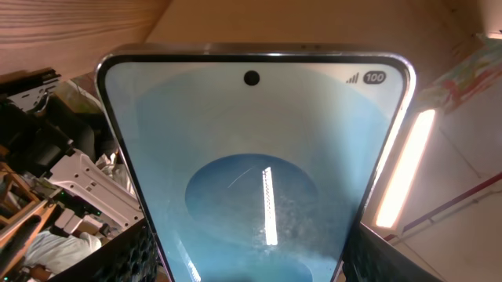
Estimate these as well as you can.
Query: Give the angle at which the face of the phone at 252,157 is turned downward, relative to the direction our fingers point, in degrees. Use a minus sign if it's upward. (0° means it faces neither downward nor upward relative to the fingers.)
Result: 6
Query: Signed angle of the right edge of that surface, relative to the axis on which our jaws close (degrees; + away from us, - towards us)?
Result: -2
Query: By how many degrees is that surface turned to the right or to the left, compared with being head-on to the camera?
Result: 2 degrees to the left
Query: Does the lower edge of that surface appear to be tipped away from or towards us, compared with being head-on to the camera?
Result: away from us
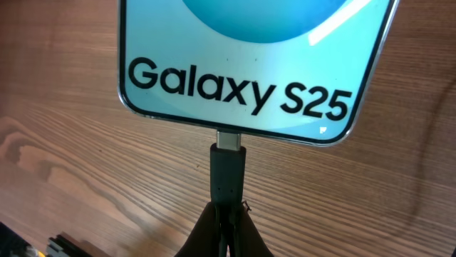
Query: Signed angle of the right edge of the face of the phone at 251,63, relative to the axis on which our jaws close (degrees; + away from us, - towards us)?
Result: -5
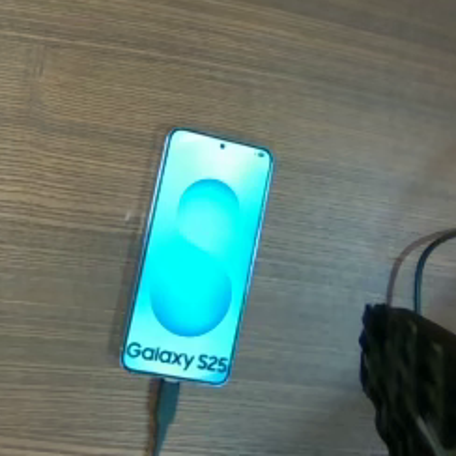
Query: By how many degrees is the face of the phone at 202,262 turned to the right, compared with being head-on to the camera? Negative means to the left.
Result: 21
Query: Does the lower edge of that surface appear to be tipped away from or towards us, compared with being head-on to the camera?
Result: away from us
